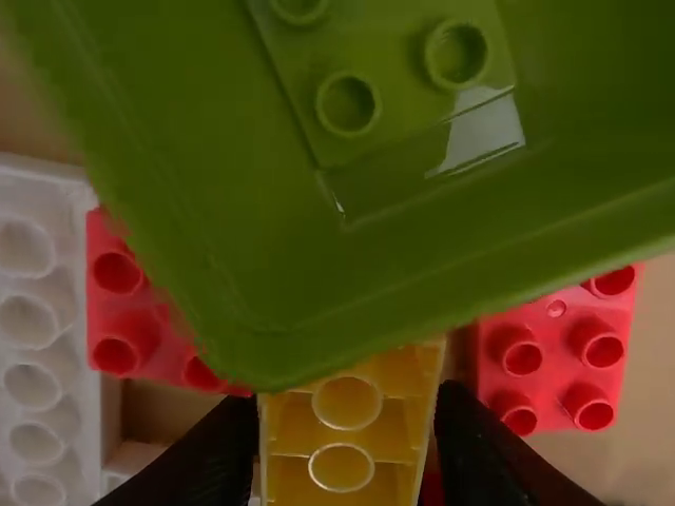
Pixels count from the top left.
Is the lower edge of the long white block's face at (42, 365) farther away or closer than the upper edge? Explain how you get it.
Normal (right, down, forward): (-0.02, 0.31, -0.95)
Result: Farther away.
